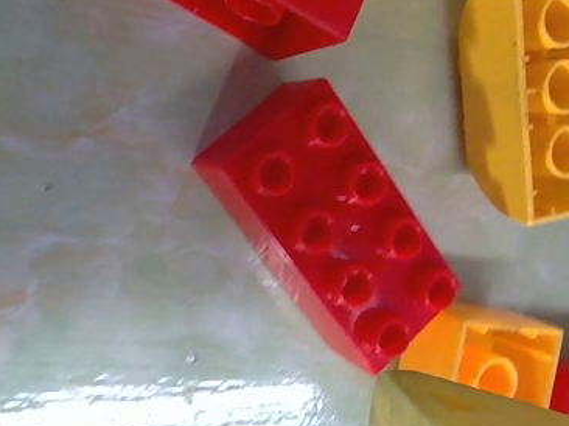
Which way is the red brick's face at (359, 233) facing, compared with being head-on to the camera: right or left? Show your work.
Normal (right, down, forward): [0.43, 0.15, -0.89]
Result: Right.
